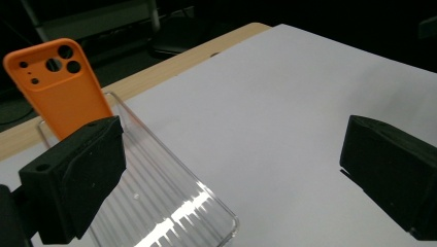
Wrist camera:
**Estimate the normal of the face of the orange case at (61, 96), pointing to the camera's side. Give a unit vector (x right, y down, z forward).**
(0.65, 0.36, -0.67)

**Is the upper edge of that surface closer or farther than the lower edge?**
Closer

